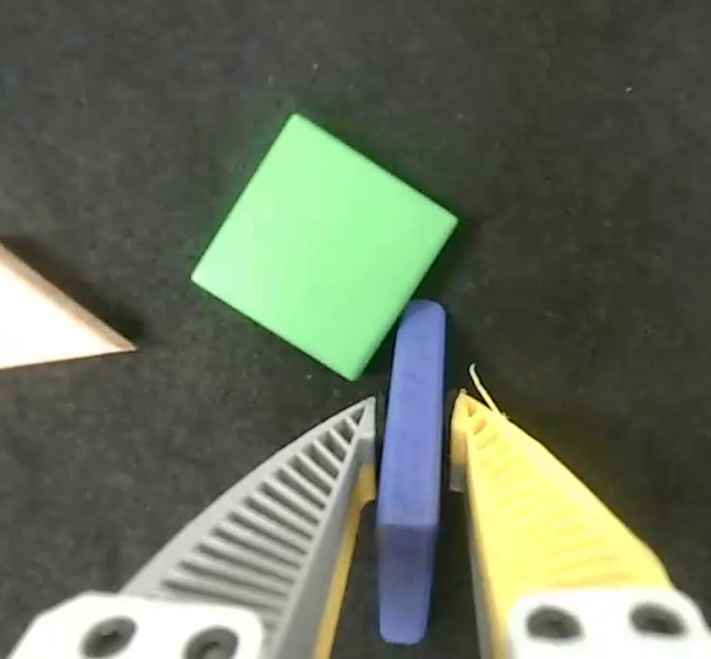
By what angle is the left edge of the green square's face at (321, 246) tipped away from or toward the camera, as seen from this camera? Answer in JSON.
{"direction": "away", "degrees": 7}
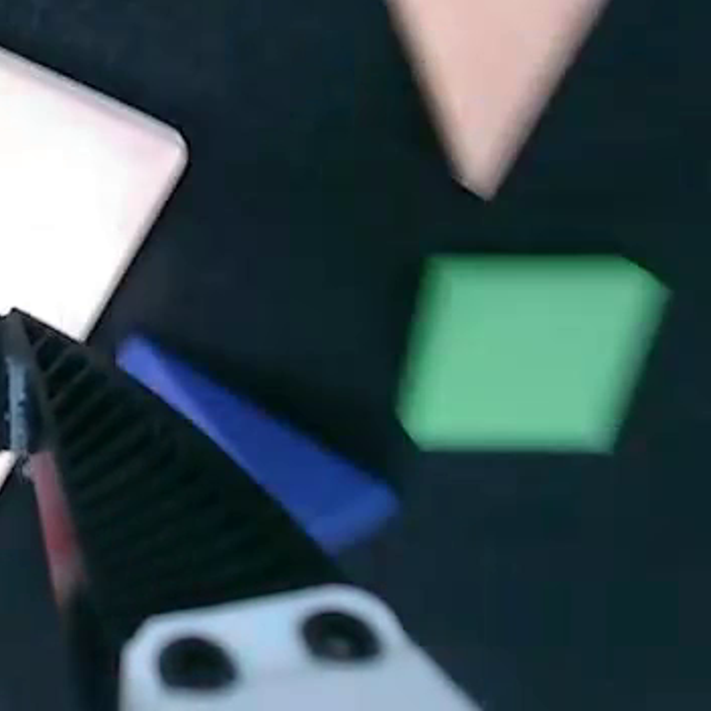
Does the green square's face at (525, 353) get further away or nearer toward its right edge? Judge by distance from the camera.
Further away
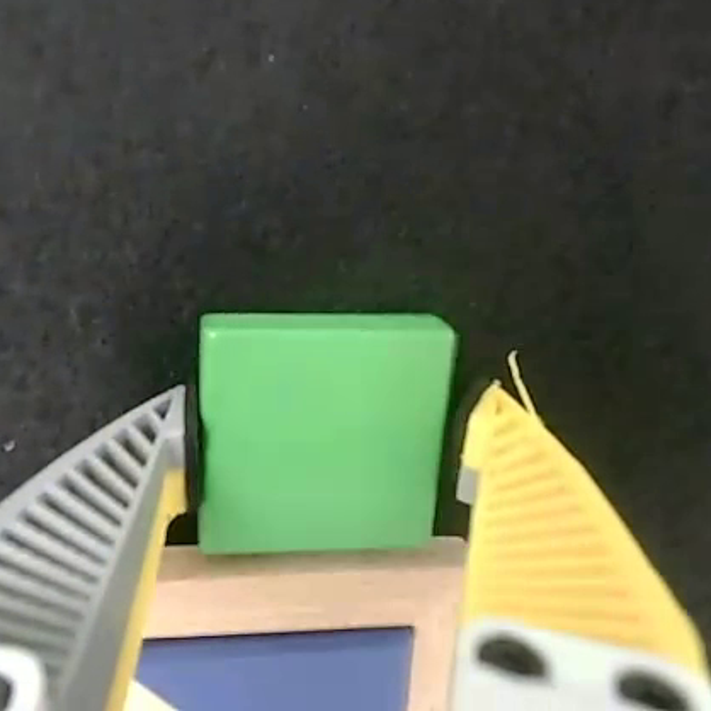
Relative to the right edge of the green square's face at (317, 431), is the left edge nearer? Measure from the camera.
Yes
